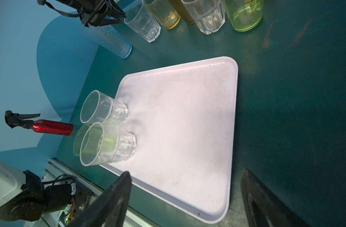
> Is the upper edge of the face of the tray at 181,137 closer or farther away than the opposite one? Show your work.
Normal (right, down, forward): (-0.57, -0.27, -0.78)
Result: farther away
